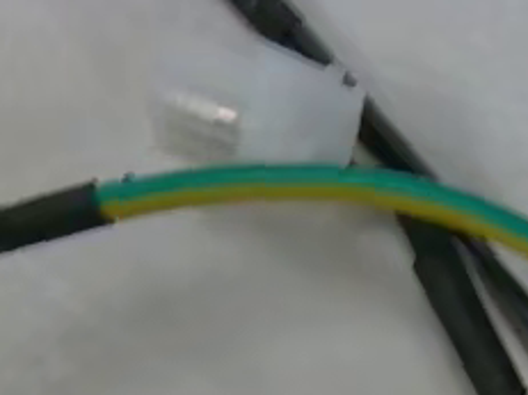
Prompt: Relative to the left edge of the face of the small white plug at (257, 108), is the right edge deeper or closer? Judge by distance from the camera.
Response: closer

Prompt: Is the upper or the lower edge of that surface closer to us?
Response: lower

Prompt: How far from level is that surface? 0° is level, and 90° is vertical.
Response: 1°

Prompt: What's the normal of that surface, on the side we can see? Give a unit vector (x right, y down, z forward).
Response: (-0.33, -0.15, -0.93)

